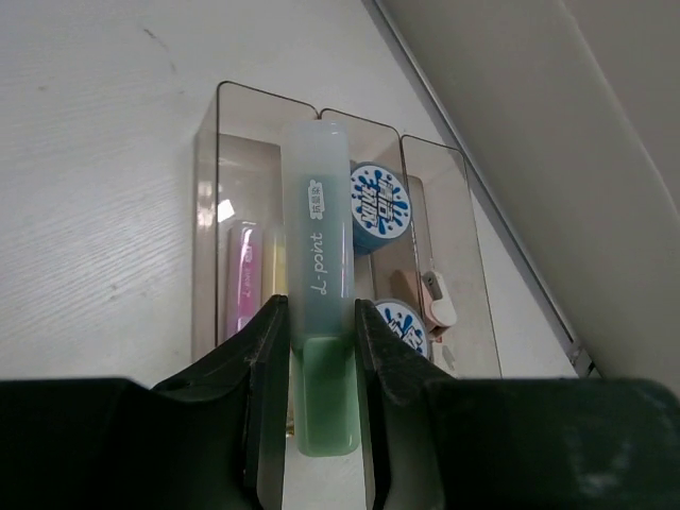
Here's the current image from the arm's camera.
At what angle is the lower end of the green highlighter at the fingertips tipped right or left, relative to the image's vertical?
right by 2 degrees
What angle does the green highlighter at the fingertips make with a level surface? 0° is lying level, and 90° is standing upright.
14 degrees
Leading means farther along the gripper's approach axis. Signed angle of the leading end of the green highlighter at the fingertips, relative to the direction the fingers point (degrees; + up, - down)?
39
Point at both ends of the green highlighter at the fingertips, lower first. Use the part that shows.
column 327, row 455 and column 313, row 120
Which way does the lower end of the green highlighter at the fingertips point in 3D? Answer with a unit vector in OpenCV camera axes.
x=0.04, y=1.00, z=-0.02
